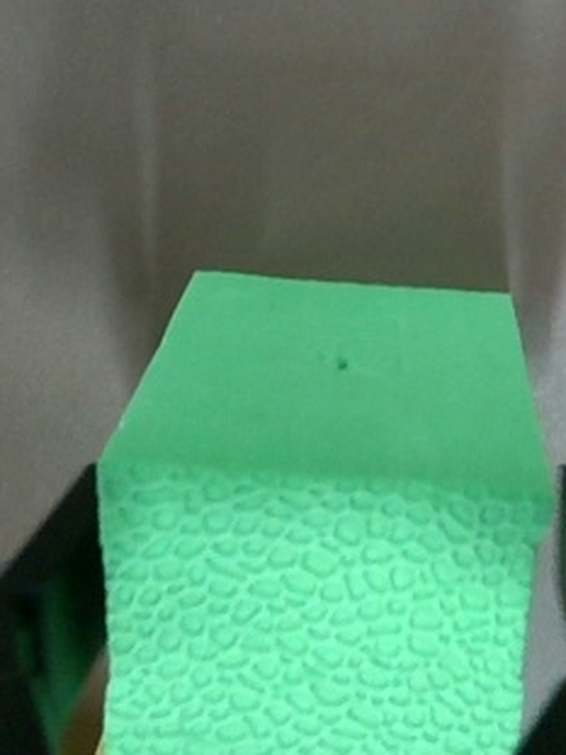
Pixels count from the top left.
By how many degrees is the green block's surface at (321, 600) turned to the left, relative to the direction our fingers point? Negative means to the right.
-2
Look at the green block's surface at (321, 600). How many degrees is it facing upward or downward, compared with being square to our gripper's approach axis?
6° down
